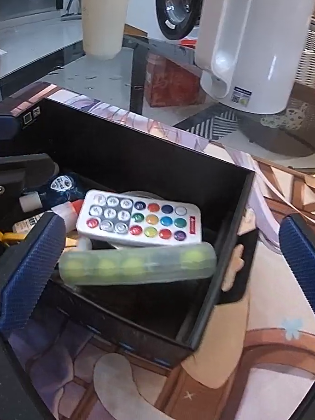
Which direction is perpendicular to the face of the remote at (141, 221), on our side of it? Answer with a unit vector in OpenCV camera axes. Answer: x=0.10, y=-0.62, z=-0.78
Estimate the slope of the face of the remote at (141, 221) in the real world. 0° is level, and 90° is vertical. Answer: 1°
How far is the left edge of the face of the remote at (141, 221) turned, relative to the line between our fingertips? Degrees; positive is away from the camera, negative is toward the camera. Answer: -8
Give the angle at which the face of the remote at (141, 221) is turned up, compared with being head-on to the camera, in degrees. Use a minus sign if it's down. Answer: 36
